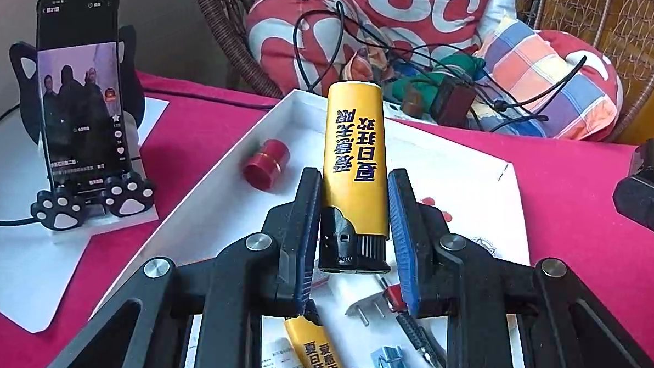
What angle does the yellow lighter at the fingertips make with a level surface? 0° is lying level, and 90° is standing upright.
25°
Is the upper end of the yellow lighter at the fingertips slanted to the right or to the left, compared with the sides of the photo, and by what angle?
to the right by 3°
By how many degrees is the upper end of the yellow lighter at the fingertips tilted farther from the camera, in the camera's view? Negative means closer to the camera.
23
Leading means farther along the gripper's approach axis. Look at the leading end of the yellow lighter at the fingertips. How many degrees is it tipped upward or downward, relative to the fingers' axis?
upward by 41°
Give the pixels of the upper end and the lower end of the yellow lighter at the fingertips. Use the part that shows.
(359, 81) and (350, 273)
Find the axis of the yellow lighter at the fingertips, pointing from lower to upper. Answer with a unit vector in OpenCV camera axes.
(0.08, -0.94, 0.33)
